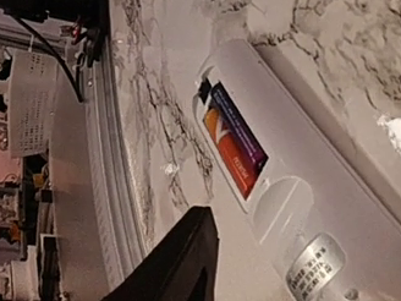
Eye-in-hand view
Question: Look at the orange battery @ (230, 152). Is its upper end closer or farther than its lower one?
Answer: Farther

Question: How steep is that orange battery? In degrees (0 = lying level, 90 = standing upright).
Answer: 1°

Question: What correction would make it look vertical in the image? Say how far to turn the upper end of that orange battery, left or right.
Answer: Turn it 29° right

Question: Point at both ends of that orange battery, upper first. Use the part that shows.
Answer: (207, 110) and (254, 193)

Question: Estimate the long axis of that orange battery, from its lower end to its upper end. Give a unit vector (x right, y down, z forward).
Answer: [-0.31, -0.66, 0.68]

